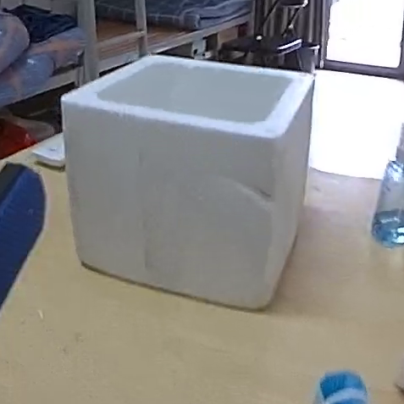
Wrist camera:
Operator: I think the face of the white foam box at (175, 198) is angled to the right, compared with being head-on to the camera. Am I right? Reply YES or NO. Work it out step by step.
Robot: Normal (right, down, forward): x=-0.33, y=0.47, z=-0.82
Result: NO
